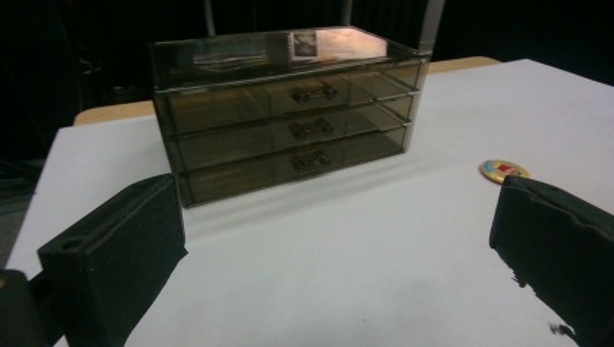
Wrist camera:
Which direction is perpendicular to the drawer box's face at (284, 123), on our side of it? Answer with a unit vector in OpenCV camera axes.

(0.39, 0.52, -0.76)

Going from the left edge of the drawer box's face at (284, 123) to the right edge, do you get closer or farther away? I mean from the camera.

farther away

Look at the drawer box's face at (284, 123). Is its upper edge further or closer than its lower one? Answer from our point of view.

closer

